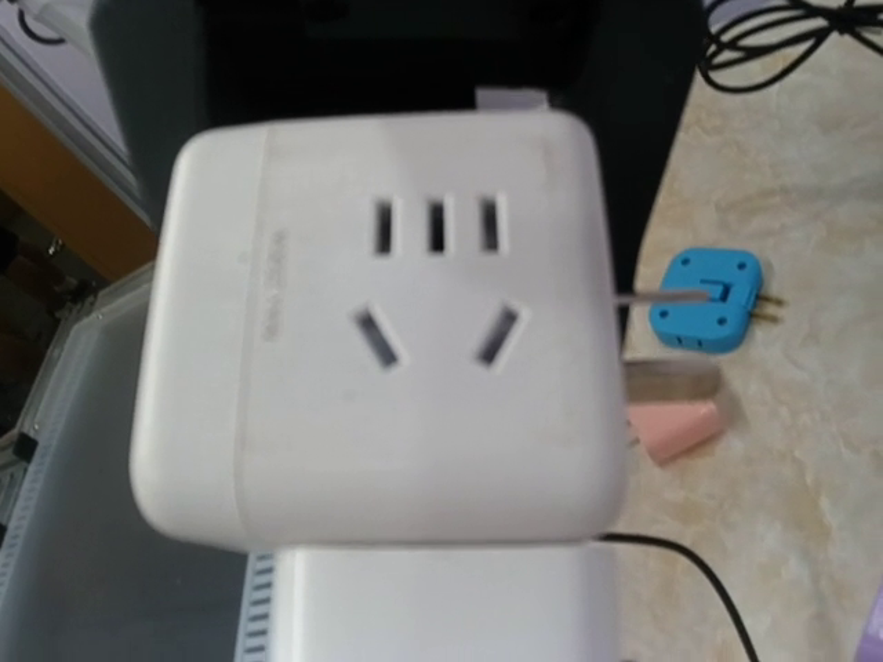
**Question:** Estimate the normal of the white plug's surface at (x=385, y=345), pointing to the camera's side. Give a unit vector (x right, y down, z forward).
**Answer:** [-0.04, -0.34, -0.94]

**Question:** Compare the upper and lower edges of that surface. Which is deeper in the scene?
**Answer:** upper

